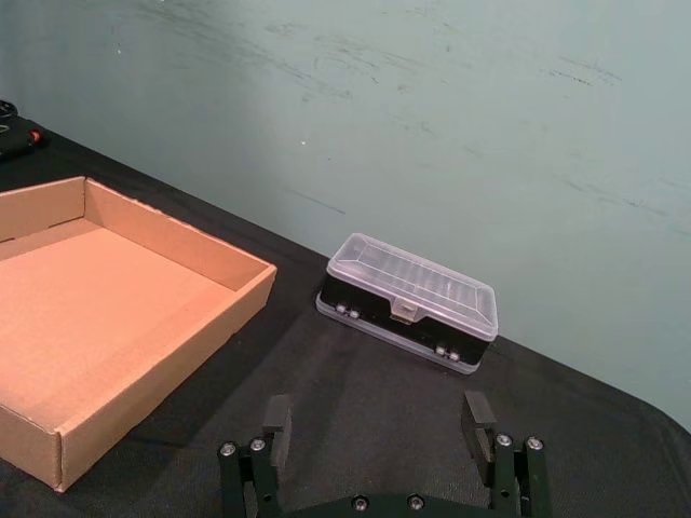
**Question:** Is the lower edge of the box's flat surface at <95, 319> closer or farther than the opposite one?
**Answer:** closer

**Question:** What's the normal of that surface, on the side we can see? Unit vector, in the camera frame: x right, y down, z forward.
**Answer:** [0.31, -0.85, -0.43]

